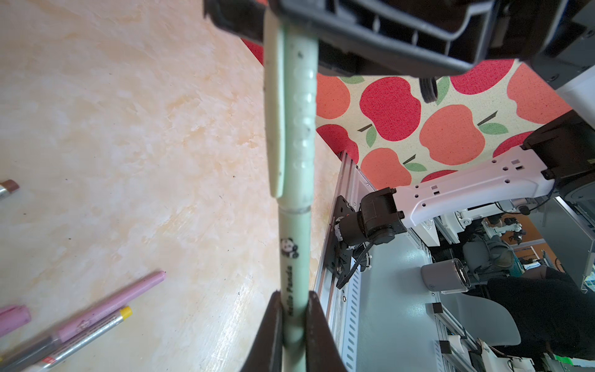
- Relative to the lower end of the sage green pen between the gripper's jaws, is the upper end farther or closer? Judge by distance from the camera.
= Closer
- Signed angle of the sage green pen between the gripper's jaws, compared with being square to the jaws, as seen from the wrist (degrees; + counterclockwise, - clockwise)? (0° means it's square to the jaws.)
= 1
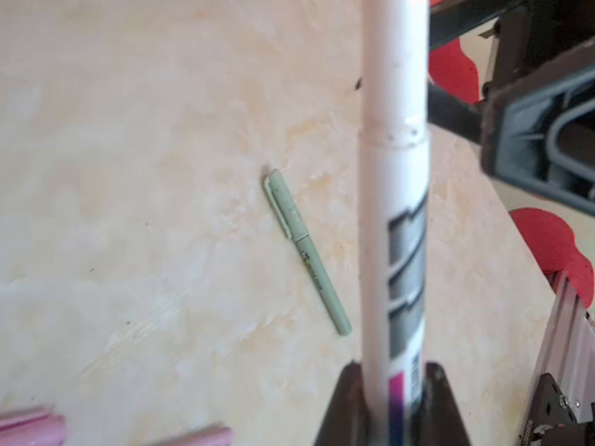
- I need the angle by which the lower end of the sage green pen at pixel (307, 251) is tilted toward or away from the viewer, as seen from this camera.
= 5 degrees away
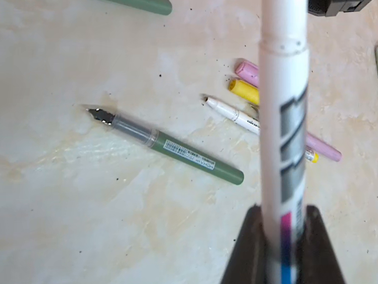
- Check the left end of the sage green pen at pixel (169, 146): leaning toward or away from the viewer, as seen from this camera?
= Toward
